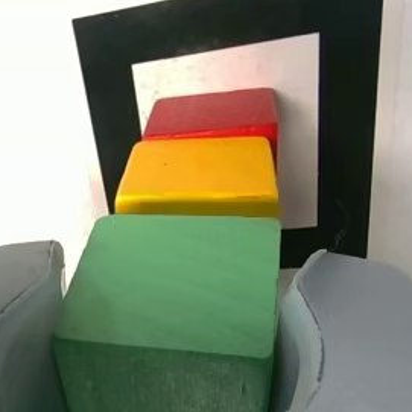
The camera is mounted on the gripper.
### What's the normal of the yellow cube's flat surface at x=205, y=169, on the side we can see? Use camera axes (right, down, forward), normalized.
(-0.03, -0.88, -0.48)

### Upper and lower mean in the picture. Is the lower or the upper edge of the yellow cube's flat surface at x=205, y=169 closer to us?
the lower edge

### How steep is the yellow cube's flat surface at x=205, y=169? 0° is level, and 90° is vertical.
87 degrees

